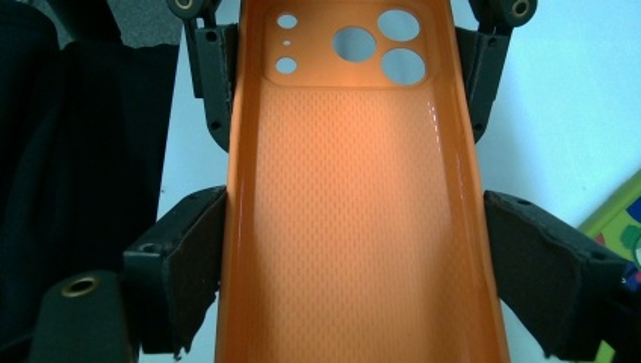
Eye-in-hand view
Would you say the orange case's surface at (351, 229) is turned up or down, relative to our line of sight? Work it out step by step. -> Normal (right, down, forward): [0.02, -0.33, -0.94]
Result: Up
